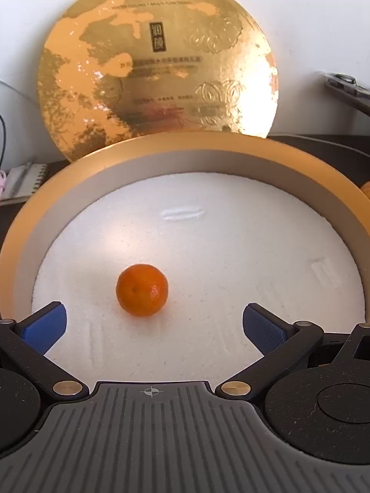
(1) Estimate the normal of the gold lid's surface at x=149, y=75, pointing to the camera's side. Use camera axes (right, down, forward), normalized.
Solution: x=0.19, y=0.43, z=-0.88
